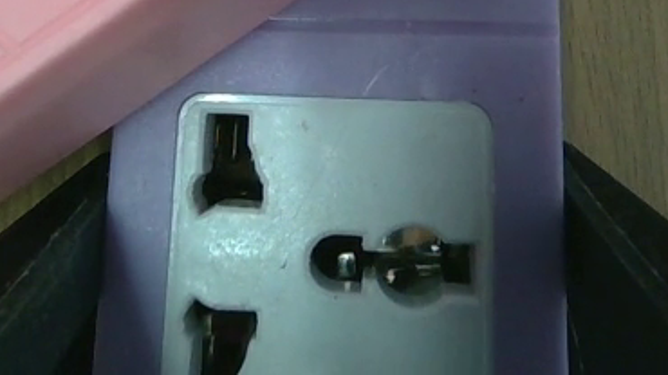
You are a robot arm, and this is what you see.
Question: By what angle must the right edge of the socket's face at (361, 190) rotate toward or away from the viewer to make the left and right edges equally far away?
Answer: turn it 4° away from the viewer

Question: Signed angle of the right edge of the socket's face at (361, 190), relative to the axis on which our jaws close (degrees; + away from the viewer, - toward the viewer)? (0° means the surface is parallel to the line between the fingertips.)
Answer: -6

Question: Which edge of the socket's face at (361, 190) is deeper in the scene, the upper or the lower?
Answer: lower

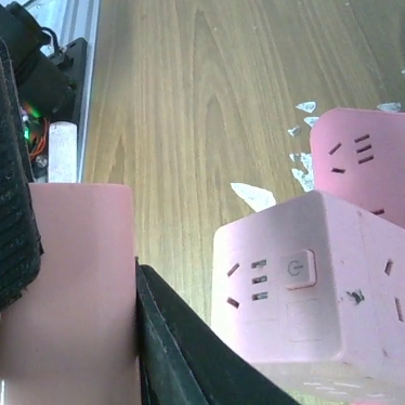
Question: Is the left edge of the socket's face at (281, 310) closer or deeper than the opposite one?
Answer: deeper

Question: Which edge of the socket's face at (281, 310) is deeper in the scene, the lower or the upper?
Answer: upper

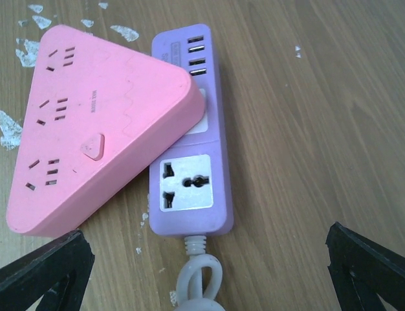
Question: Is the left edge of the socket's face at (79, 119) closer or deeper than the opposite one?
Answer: deeper

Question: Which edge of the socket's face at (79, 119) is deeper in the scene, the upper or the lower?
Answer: upper

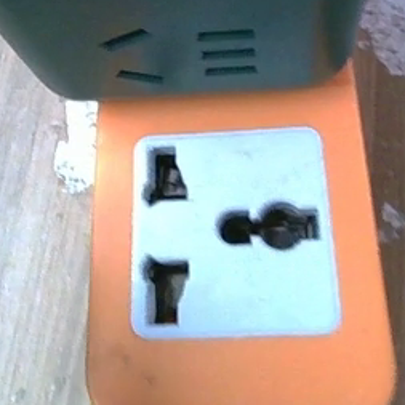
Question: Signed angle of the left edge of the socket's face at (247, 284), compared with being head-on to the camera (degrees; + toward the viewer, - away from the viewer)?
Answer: -2

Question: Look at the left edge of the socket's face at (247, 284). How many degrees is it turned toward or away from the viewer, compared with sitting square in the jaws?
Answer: 6° away

